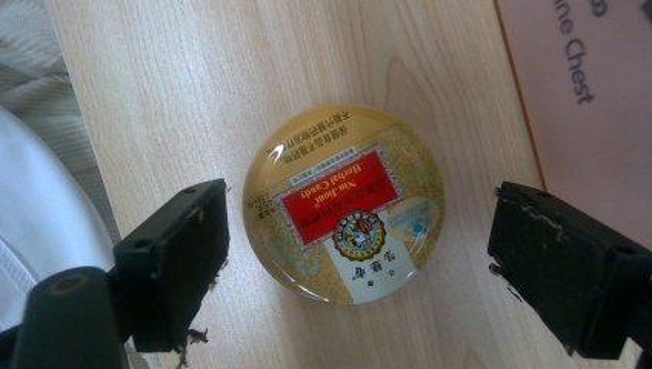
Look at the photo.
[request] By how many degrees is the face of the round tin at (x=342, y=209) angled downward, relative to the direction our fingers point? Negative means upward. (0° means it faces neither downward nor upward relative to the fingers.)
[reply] -14
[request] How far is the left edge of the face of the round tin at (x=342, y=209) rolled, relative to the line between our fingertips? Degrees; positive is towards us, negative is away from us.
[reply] 2
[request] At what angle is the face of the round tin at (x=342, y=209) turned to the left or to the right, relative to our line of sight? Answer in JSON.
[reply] {"direction": "right", "degrees": 5}
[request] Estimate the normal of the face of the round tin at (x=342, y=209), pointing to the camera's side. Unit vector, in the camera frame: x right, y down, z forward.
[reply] [0.03, 0.06, -1.00]
